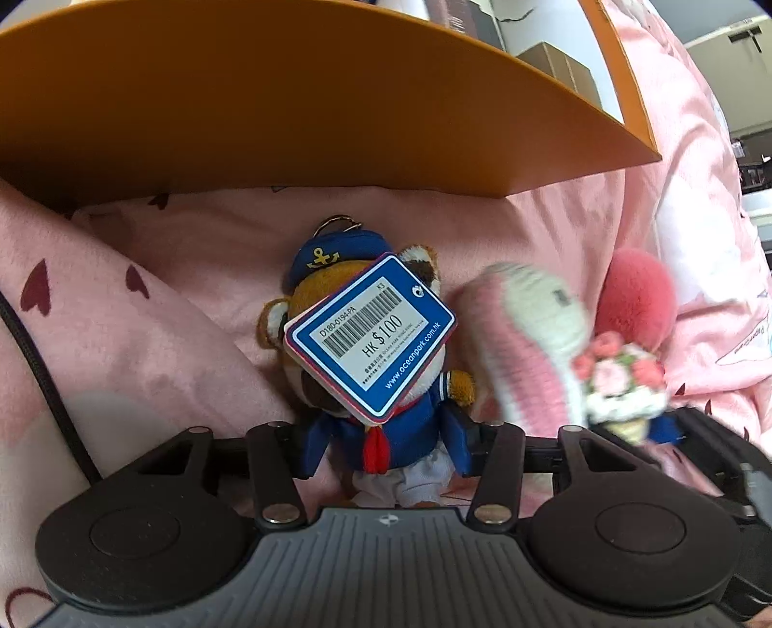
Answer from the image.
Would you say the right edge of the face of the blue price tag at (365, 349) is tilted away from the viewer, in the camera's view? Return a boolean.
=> True
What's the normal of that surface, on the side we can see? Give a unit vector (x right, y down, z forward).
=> (0.42, -0.40, -0.81)
